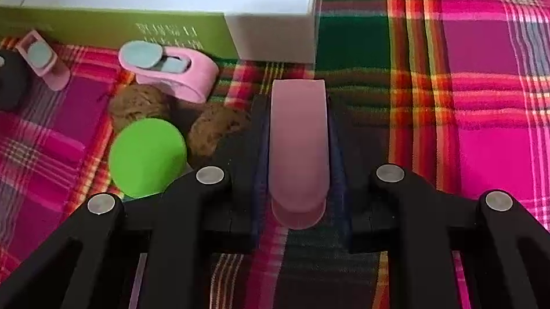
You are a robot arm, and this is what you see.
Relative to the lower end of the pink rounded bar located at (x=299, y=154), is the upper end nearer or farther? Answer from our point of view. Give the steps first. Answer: Ends: upper (x=302, y=80); lower (x=295, y=228)
Axis, lower to upper (right, down, forward): x=0.07, y=-0.98, z=0.16
Result: Farther.
